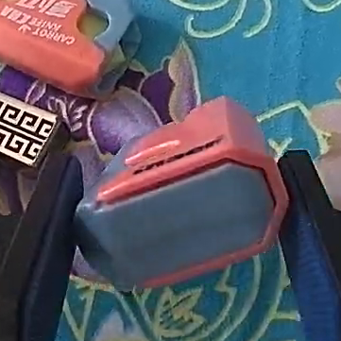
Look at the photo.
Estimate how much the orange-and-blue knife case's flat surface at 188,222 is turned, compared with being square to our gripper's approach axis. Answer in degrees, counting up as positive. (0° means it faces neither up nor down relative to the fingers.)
3
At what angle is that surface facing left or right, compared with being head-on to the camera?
Right by 5 degrees
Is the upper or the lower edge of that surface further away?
Lower
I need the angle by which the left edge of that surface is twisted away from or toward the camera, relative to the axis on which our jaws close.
Toward by 3 degrees
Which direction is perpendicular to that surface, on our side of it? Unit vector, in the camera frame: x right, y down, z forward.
x=0.04, y=0.45, z=-0.89
